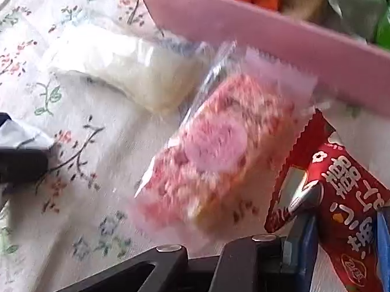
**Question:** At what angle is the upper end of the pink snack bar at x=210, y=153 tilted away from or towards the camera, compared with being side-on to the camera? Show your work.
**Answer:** Ends: upper x=275, y=84; lower x=149, y=224
Axis, lower to upper (right, down, forward): (0.67, -0.72, 0.18)
Result: Away from the camera by 12 deg

